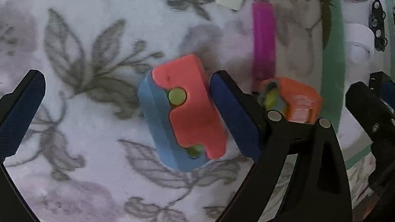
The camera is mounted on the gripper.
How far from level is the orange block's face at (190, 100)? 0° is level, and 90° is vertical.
4°.
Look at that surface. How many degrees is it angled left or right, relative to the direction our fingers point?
Left by 6°.
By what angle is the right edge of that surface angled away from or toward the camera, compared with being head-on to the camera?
Away from the camera by 14°.
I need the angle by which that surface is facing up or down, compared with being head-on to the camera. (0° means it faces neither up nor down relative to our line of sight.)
Down by 5°.
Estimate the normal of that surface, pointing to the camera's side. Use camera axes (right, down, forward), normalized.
(0.27, 0.14, -0.95)
